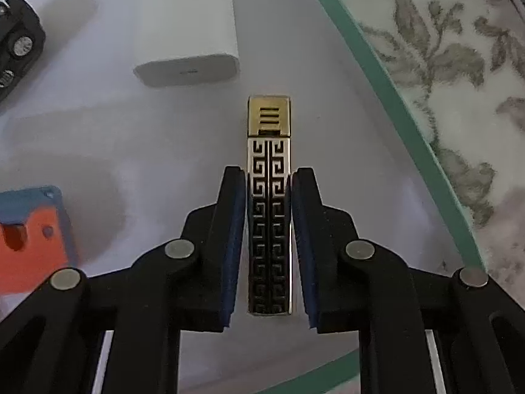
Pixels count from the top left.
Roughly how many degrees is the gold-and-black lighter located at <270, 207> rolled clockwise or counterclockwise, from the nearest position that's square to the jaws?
counterclockwise by 2 degrees
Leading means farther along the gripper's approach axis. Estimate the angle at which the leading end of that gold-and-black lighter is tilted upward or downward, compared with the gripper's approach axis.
upward by 53 degrees
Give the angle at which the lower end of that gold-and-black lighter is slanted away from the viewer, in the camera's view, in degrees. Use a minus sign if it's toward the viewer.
-3
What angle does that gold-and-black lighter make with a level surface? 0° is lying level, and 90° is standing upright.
0 degrees
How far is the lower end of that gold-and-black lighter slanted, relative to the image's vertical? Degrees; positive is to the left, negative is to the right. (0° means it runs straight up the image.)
-1
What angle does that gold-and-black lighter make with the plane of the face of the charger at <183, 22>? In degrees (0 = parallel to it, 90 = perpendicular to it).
0 degrees
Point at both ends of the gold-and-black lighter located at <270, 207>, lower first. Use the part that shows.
<273, 316> and <267, 96>
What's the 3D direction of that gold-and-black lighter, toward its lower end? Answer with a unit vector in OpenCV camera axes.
[0.02, 1.00, -0.08]
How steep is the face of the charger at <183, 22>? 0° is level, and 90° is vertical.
2 degrees
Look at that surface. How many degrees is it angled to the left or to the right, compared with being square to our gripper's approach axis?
to the right by 4 degrees
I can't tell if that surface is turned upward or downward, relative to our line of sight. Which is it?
upward
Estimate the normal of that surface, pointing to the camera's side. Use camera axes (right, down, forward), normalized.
[0.05, -0.08, -1.00]
